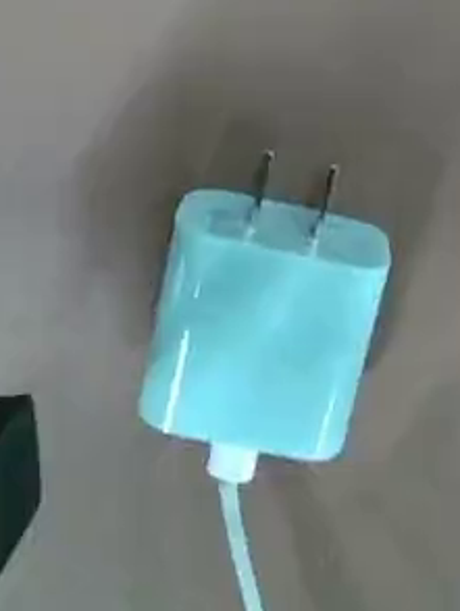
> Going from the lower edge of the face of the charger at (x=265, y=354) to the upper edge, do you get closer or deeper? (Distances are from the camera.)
Closer
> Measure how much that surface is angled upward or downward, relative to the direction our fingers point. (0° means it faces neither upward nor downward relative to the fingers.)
4 degrees downward
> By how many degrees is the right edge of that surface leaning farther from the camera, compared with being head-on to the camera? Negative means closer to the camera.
-3
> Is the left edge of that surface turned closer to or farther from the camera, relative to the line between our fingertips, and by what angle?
1 degree closer to the camera
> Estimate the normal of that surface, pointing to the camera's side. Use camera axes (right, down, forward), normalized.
[-0.09, 0.40, -0.91]
